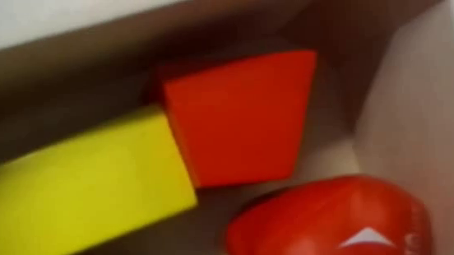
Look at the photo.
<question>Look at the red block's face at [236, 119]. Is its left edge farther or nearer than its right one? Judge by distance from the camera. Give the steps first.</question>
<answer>Normal (right, down, forward): (0.39, 0.03, -0.92)
Result: nearer</answer>
